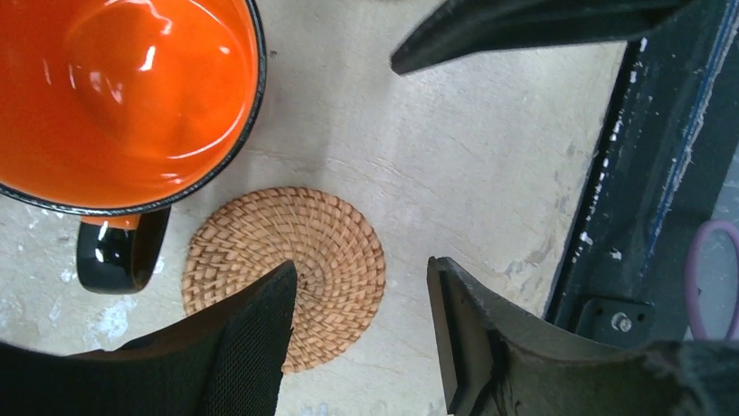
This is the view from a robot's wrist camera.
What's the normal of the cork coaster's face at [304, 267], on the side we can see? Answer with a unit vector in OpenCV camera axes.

(0.24, 0.21, -0.95)

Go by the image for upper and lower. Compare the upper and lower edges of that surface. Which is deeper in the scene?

The lower edge.

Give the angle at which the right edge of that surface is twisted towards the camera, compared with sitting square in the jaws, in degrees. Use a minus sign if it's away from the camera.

-16

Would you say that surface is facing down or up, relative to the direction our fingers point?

Up.

